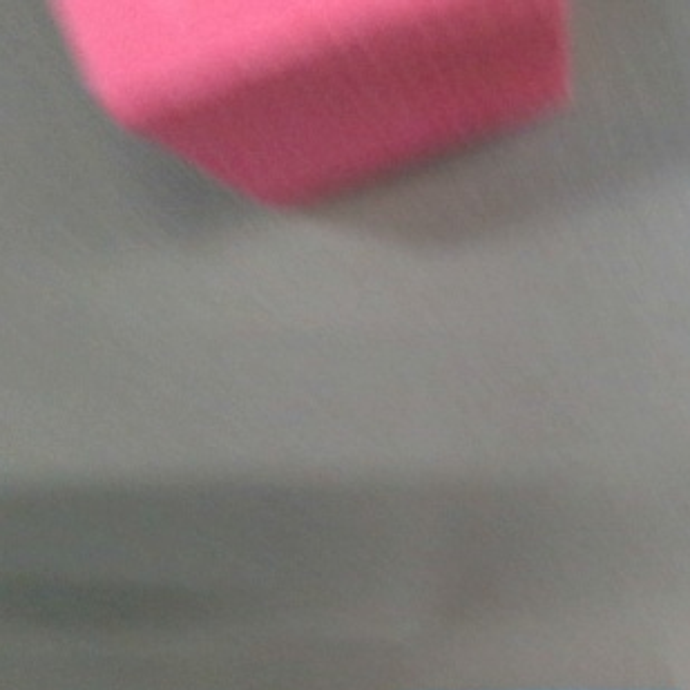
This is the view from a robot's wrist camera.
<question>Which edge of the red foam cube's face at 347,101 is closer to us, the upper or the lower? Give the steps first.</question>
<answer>Normal (right, down, forward): [0.33, 0.94, -0.11]
Result: The upper edge</answer>
